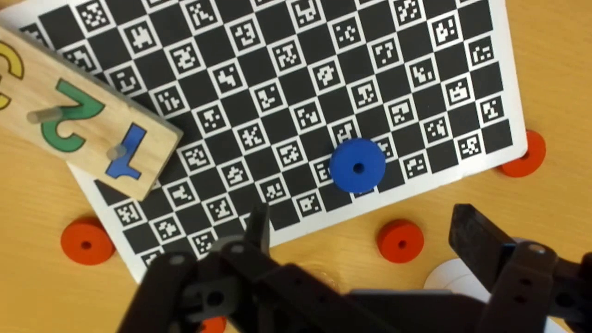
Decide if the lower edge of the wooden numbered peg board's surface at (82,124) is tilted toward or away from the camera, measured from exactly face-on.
away
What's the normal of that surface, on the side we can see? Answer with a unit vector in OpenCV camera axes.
[0.03, 0.30, -0.95]
